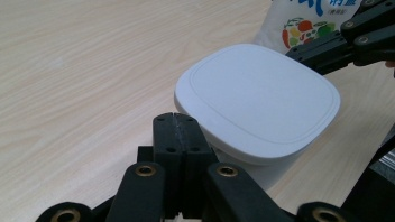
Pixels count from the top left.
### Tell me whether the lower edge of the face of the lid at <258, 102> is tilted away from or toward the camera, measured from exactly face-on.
Toward.

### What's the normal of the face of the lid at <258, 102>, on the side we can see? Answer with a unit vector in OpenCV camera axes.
x=0.19, y=-0.68, z=-0.71

